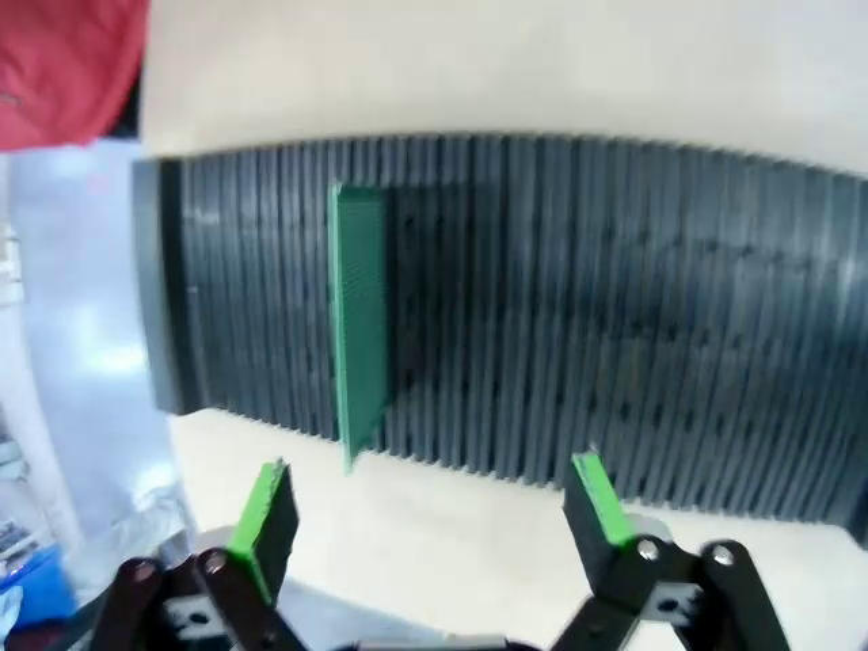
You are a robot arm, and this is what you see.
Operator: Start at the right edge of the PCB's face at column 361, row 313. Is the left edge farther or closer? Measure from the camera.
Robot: Closer.
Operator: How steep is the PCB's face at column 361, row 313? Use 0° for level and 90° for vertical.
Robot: 80 deg.
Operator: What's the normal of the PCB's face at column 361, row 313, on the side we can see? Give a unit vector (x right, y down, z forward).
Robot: [0.98, 0.06, -0.18]
